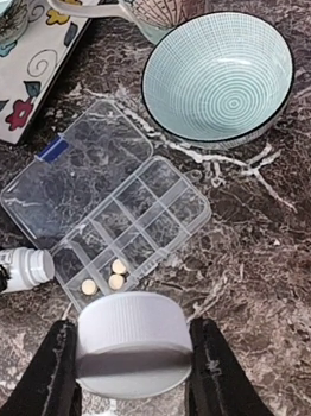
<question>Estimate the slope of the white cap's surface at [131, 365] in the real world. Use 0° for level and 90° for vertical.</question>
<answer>61 deg.</answer>
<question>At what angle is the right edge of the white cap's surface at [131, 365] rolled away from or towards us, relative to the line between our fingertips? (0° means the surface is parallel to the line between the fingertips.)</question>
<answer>6 deg away.</answer>
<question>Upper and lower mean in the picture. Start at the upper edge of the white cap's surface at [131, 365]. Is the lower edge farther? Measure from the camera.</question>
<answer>Yes.</answer>
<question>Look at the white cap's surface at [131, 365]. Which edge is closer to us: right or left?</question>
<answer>Left.</answer>
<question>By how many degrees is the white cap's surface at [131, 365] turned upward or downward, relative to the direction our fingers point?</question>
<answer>1 deg down.</answer>
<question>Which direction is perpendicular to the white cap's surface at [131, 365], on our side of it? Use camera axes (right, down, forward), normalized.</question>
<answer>[0.15, 0.59, -0.79]</answer>
